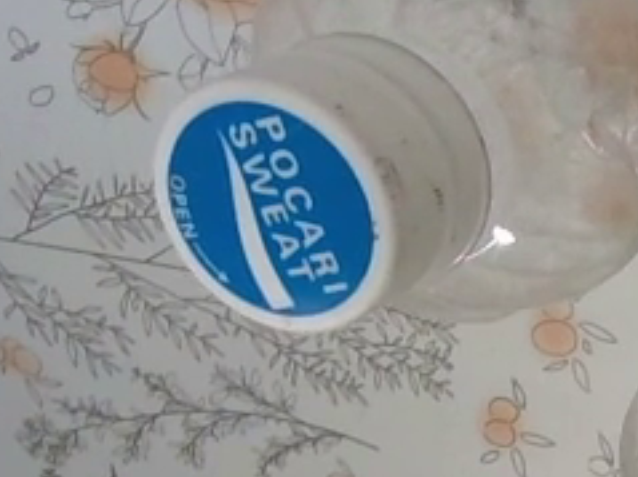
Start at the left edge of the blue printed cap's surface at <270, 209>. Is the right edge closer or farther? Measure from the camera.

closer

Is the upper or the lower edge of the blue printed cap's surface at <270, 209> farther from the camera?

the lower edge

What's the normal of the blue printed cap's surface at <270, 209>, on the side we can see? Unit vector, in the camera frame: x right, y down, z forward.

[-0.47, 0.28, -0.84]

